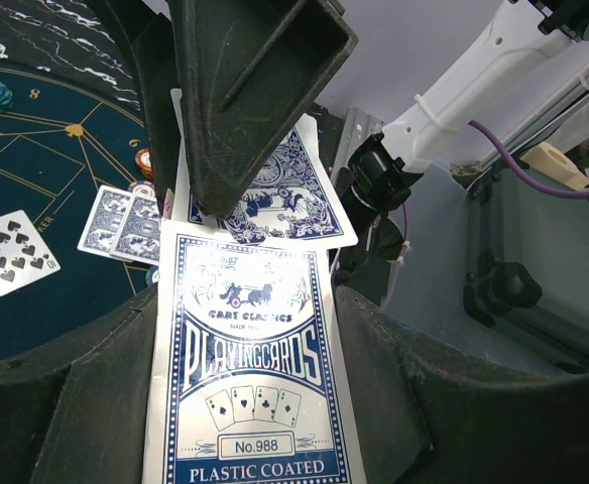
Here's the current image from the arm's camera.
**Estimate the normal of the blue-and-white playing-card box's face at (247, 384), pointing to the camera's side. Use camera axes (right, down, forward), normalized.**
[0.34, -0.48, -0.81]

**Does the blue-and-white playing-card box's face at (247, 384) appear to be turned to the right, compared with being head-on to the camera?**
yep

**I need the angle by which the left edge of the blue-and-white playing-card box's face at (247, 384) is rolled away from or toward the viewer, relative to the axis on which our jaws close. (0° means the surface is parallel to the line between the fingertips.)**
toward by 15 deg

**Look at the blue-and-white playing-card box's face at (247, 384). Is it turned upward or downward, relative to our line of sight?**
up

